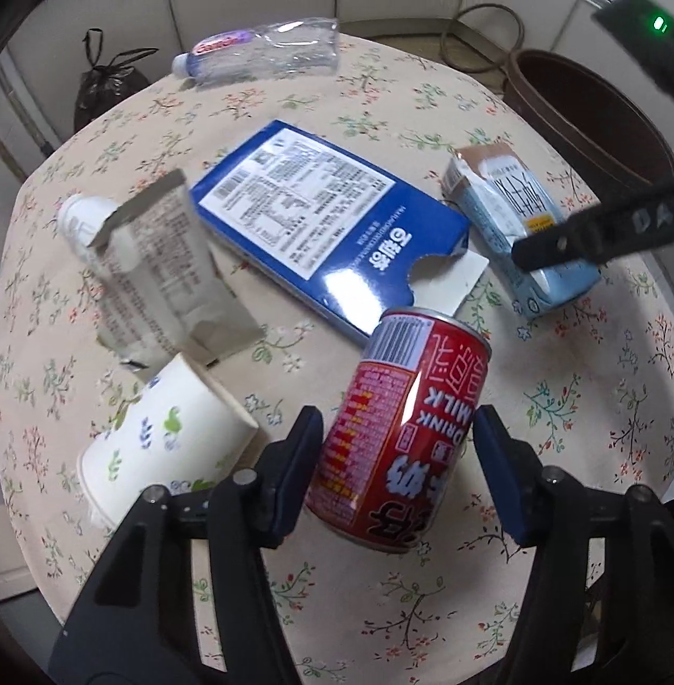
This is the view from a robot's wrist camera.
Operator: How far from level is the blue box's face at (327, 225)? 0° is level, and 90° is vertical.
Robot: 2°
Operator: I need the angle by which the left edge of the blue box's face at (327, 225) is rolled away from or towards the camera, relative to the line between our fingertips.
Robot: 6° towards the camera
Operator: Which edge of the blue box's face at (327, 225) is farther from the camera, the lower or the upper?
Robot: the upper edge
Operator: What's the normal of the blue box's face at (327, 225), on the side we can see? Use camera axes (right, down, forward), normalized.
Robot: [-0.06, -0.20, -0.98]
